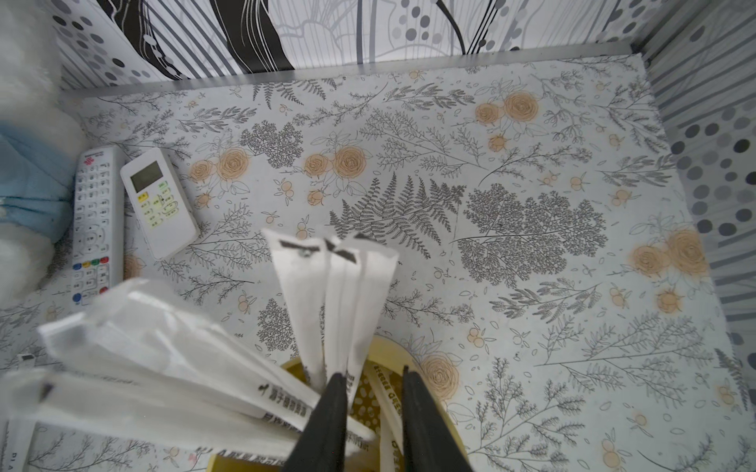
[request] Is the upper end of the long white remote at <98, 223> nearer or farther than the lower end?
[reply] Farther
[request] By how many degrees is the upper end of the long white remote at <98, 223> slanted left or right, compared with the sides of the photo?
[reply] Right by 1°
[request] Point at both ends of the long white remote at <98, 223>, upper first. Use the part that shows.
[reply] <99, 142> and <97, 304>
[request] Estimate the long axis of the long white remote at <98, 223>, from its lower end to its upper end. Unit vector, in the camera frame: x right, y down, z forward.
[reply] x=-0.22, y=-0.95, z=0.21
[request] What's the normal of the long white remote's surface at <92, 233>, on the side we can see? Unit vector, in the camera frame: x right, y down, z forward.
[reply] x=-0.01, y=-0.22, z=-0.98
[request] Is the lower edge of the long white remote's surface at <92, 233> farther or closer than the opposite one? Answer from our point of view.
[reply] Closer
